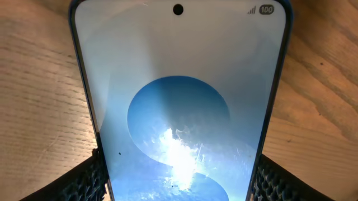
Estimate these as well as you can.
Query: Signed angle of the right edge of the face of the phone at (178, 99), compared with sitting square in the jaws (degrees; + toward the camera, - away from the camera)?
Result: 1
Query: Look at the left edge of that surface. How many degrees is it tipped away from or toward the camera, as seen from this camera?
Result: Away by 2 degrees
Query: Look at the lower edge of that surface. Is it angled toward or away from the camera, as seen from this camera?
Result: Away
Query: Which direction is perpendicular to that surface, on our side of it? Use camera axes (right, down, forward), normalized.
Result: [-0.02, 0.36, -0.93]
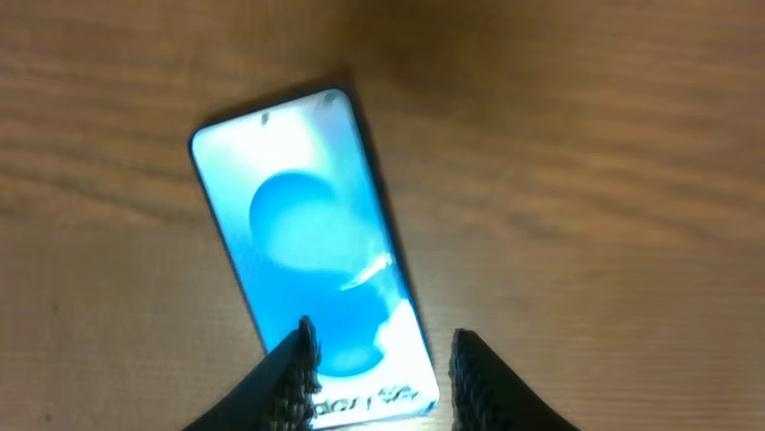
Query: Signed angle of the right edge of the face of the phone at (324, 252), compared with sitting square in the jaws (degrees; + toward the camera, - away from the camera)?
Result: -1
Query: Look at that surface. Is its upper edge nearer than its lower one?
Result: Yes
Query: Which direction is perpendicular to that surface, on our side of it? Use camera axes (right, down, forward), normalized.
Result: [0.02, 0.20, -0.98]
